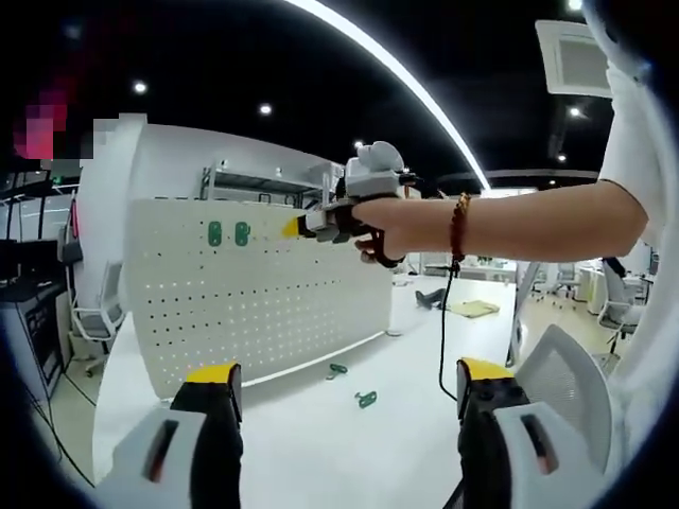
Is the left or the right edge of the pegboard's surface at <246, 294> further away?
the right edge
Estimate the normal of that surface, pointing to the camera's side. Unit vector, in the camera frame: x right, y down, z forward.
(0.69, 0.05, -0.72)
